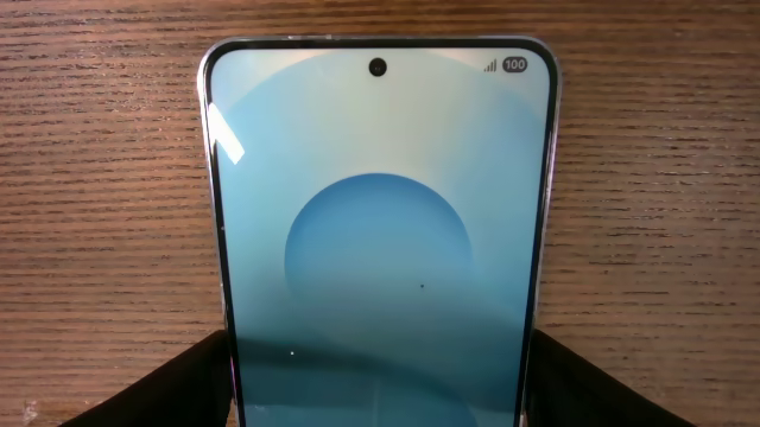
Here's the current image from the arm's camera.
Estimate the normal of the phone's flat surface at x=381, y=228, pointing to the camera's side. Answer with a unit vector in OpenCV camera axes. (-0.02, 0.23, -0.97)
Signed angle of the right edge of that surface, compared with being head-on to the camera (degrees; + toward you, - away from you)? 1
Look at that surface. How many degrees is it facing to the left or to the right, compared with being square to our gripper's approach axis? to the left by 1 degree
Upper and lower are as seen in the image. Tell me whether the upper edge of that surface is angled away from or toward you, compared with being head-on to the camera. toward me
